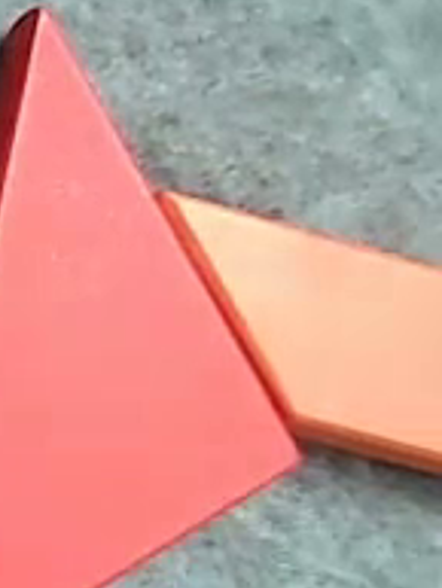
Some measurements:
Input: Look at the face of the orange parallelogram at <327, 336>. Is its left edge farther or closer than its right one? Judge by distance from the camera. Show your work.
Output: Normal (right, down, forward): [0.58, -0.21, -0.79]
Result: closer
